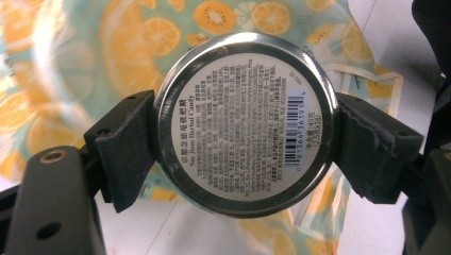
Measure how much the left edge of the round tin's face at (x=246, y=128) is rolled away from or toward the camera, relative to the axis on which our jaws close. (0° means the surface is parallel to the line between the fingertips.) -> 0°
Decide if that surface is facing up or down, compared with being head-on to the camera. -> down
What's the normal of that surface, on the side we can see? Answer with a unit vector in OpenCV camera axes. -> (0.00, 0.15, -0.99)
